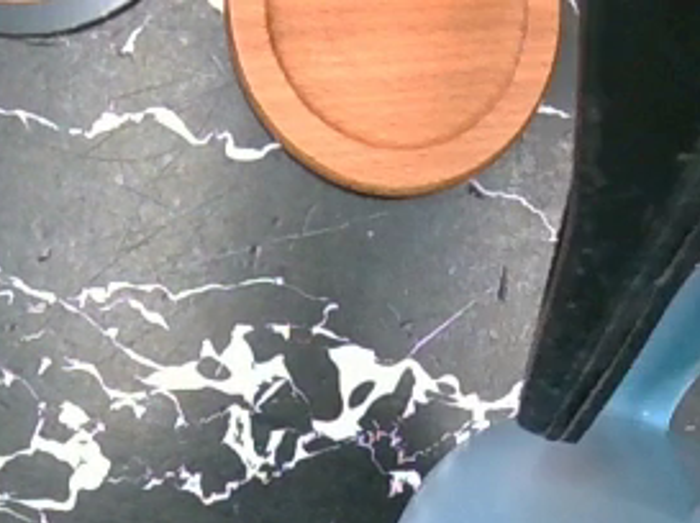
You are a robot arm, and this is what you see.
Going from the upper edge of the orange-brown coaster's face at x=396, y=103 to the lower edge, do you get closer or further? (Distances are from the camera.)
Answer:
closer
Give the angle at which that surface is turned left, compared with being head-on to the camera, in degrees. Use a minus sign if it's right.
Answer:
-10
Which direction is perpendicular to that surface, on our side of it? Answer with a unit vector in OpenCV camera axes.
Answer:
x=0.12, y=-0.12, z=-0.98
